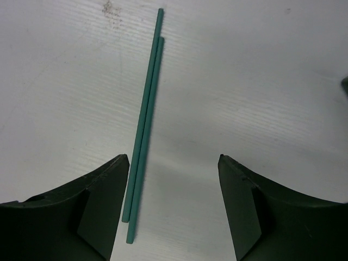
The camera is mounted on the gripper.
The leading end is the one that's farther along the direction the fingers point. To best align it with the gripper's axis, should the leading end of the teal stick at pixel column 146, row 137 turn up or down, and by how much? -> Turn it down by 51 degrees
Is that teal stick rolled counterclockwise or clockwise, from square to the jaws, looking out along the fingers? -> Clockwise
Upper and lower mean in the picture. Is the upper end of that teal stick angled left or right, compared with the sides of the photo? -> Right
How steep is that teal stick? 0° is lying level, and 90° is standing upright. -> 1 degree
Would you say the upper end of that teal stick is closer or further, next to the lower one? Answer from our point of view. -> Closer
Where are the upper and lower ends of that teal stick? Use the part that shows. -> column 162, row 37 and column 129, row 243
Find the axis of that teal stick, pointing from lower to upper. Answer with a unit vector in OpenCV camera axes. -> x=0.17, y=-0.97, z=-0.17
